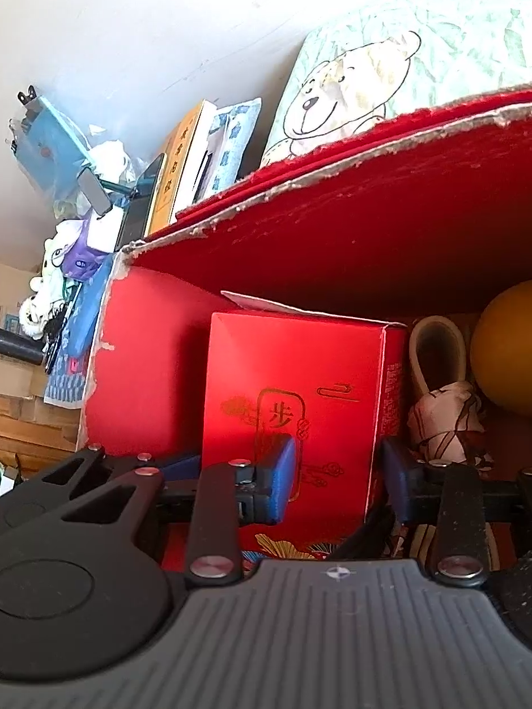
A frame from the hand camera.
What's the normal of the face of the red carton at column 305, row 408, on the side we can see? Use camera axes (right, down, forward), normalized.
(-0.47, -0.06, -0.88)

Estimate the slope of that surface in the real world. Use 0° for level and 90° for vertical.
22 degrees

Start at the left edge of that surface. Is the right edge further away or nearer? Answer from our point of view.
nearer

